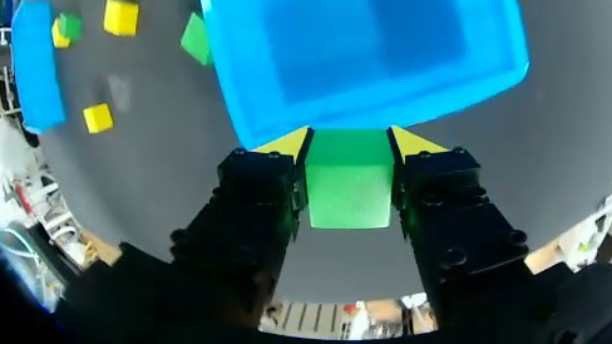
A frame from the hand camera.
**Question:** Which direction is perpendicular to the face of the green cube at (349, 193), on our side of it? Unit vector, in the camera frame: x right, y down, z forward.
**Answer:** (-0.17, 0.58, -0.80)

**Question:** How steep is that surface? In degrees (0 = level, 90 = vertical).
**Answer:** 6°

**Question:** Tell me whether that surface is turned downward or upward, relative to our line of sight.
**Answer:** Downward

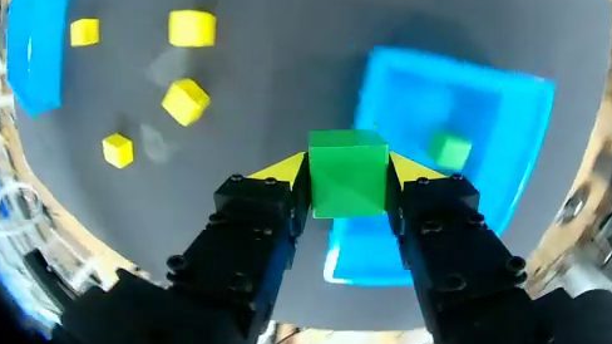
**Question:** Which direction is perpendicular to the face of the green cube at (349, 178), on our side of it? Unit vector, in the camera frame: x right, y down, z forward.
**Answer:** (-0.17, 0.36, -0.92)

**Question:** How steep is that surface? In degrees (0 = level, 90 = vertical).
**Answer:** 8°

